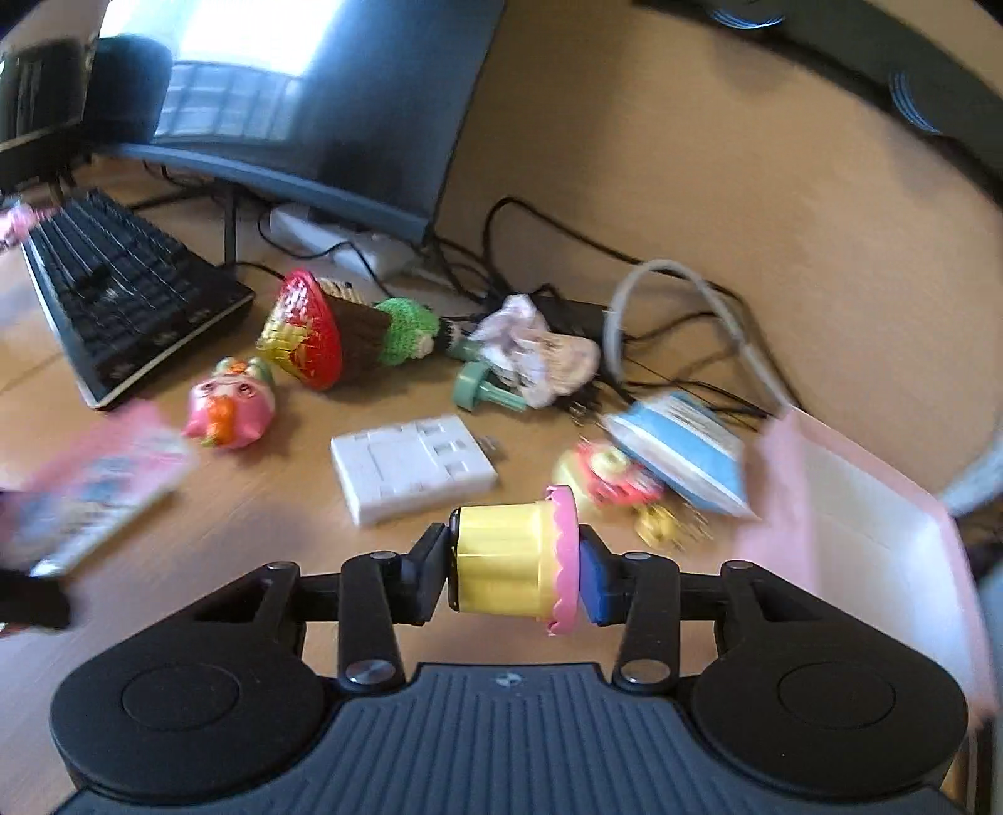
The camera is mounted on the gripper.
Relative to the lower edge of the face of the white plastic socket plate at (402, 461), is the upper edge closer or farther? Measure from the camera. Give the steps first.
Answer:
Normal (right, down, forward): [0.18, -0.75, -0.64]
Result: Farther
